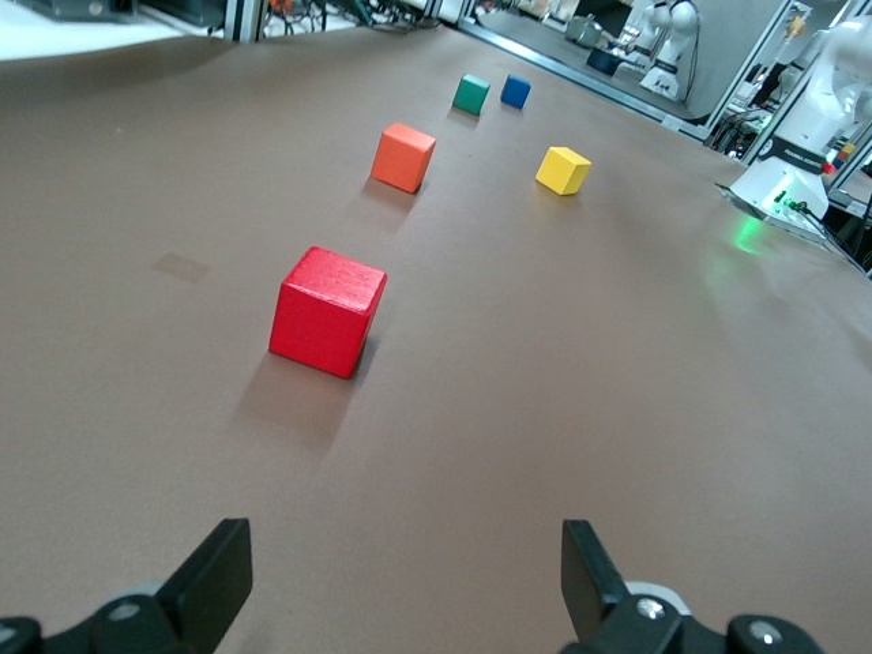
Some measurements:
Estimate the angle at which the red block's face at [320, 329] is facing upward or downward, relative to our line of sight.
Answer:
32° down
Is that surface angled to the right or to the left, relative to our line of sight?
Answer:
left
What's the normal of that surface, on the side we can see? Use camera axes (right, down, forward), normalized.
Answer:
[-0.11, 0.50, -0.86]
